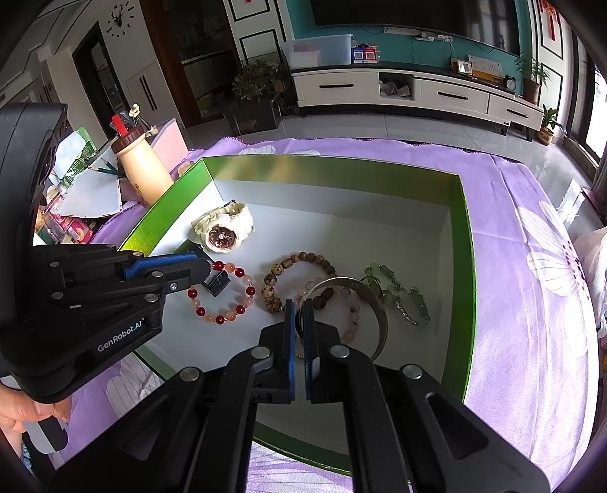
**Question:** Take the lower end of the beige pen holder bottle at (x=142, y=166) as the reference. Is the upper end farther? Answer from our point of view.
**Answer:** No.

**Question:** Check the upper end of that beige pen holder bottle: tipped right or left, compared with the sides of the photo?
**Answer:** Left.

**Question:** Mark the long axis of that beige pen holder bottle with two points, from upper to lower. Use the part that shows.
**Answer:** (x=123, y=135) and (x=162, y=197)

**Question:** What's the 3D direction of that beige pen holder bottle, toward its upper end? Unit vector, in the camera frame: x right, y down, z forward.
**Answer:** (-0.24, -0.64, -0.73)

